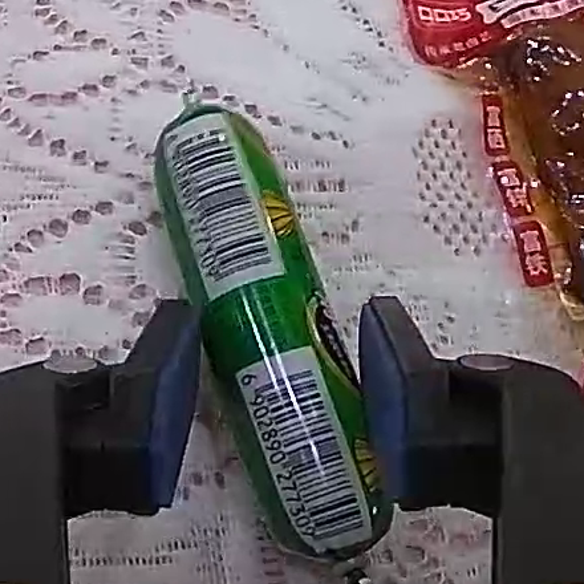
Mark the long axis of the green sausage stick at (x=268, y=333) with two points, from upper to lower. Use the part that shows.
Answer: (x=192, y=105) and (x=348, y=559)
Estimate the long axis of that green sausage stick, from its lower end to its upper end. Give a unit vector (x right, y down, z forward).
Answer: (-0.31, -0.87, 0.38)
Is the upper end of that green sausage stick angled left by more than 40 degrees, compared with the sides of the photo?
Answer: No.
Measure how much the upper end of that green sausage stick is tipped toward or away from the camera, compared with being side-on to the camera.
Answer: 22 degrees away from the camera.
